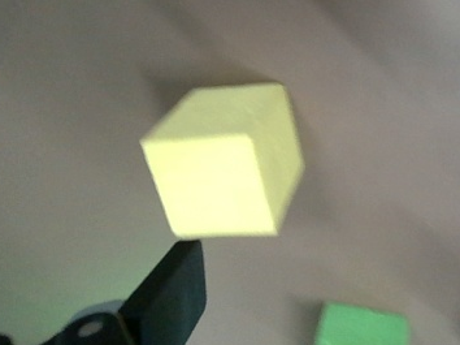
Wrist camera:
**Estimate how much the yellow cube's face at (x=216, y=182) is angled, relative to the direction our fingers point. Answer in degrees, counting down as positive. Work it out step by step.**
Normal (right, down, forward): x=-0.32, y=0.53, z=-0.79
Fingers: x=0.27, y=-0.32, z=0.91
Result: 13

